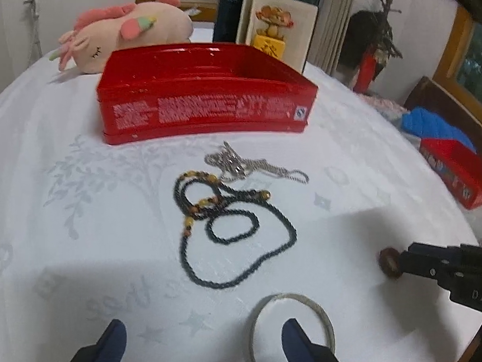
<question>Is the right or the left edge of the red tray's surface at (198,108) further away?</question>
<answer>Right</answer>
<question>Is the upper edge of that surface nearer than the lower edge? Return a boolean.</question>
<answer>True</answer>
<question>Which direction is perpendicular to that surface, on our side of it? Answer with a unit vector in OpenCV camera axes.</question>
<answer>[0.32, 0.66, -0.68]</answer>
